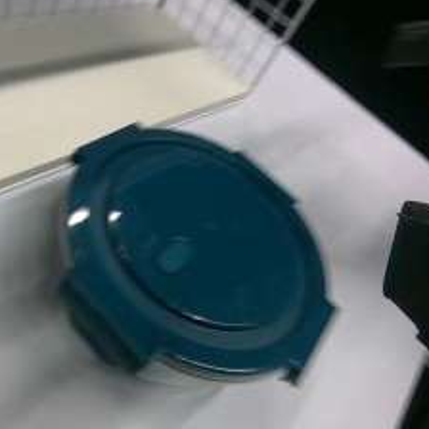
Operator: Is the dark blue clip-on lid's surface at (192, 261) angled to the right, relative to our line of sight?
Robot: Yes
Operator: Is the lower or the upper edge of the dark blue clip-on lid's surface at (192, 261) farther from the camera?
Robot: The upper edge
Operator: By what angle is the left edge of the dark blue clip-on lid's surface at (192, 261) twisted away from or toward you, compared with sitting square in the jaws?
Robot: Toward me by 21°
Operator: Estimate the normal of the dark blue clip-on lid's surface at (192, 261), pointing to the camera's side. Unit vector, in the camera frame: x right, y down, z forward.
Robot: [0.48, -0.58, -0.66]
